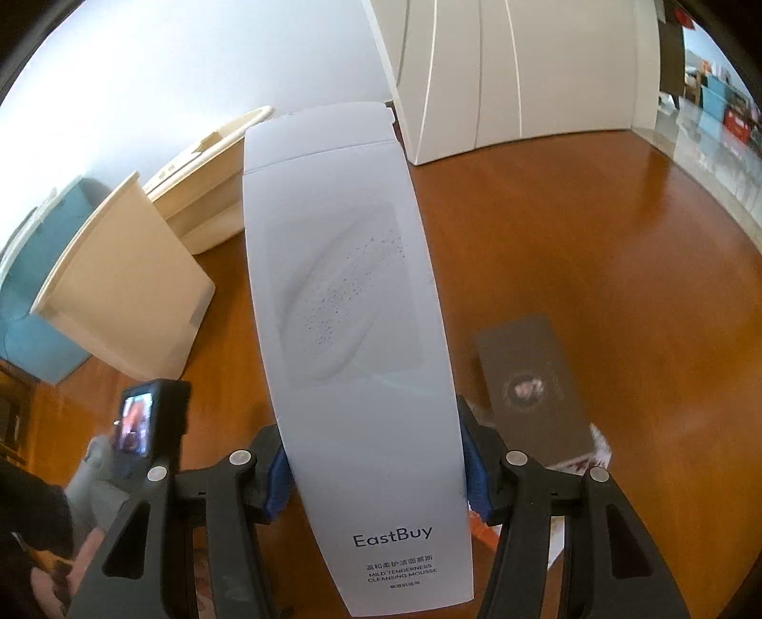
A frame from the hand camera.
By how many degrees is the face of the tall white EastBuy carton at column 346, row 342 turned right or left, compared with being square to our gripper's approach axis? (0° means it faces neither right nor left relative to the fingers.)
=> right by 4 degrees
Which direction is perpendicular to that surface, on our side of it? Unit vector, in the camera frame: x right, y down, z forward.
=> [0.07, -0.07, -0.99]
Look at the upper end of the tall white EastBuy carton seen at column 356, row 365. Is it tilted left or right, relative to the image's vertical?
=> left
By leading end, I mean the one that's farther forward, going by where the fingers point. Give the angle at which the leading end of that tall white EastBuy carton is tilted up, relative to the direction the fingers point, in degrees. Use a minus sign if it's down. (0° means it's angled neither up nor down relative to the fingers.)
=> 75
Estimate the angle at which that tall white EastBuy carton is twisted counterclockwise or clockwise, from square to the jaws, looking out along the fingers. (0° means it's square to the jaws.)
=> counterclockwise by 11 degrees
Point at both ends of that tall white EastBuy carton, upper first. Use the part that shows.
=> column 315, row 106 and column 412, row 616
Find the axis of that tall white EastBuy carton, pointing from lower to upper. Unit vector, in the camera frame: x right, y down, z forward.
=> [-0.18, -0.98, 0.05]
